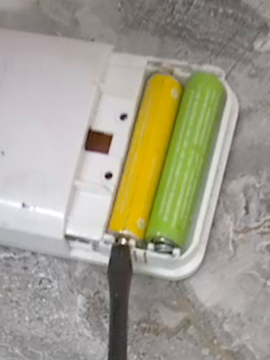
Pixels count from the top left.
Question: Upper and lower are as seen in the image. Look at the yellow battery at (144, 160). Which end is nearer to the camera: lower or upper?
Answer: lower

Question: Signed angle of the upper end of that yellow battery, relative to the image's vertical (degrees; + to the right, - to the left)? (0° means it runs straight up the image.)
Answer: 16

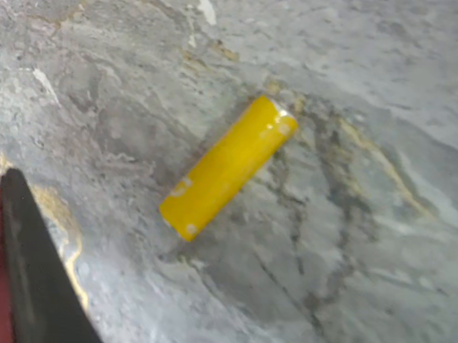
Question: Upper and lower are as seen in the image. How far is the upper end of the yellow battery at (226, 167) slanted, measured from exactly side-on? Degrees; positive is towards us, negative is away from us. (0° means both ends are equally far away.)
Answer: 3

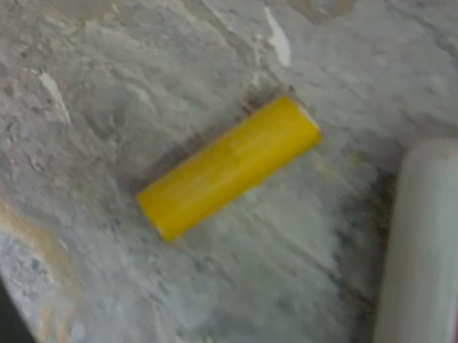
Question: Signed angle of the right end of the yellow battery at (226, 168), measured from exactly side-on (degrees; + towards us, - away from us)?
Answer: -4

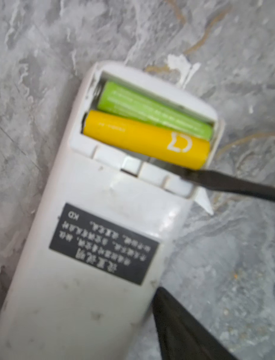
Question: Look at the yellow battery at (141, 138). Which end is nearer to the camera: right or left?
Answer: left

